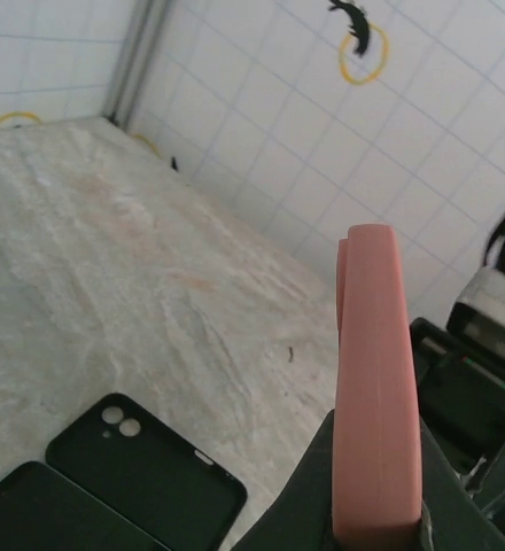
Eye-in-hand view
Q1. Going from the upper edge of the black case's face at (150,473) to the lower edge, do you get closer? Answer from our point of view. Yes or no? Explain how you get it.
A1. Normal (right, down, forward): [0.43, -0.71, -0.55]
Result: Yes

